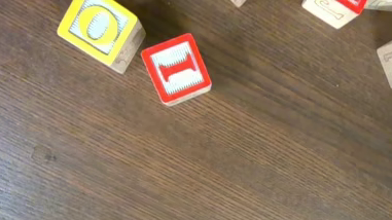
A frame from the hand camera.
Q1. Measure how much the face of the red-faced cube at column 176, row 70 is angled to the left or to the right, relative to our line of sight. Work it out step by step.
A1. Normal (right, down, forward): [-0.02, -0.03, -1.00]
Result: 4 degrees to the left.

